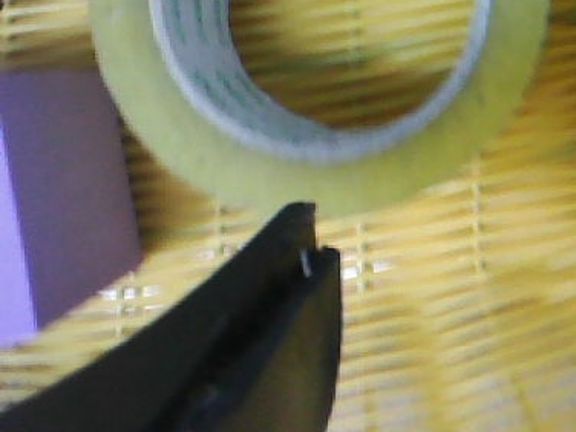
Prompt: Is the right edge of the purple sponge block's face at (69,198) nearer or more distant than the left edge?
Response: More distant

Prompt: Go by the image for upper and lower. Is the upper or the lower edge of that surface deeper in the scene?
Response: Upper

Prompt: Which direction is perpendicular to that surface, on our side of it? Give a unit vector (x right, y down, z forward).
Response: x=0.95, y=-0.17, z=-0.24

